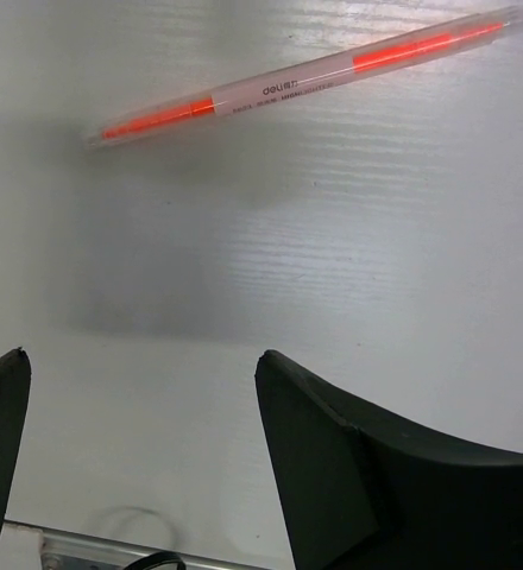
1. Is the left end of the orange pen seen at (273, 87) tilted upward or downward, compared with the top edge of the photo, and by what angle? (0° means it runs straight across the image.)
15° down
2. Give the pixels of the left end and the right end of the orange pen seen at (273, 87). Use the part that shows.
(85, 138) and (522, 18)
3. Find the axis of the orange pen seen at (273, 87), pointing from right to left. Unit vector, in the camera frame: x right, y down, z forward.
[-0.99, 0.16, 0.05]
